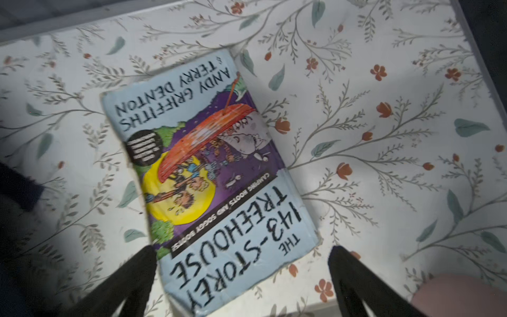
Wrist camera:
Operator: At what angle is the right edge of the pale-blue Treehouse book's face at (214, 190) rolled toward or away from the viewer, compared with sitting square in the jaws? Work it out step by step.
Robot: Normal (right, down, forward): x=0.11, y=-0.20, z=-0.97
Line between the fingertips: x=1.00, y=0.00, z=0.05
Result: away from the viewer by 3°
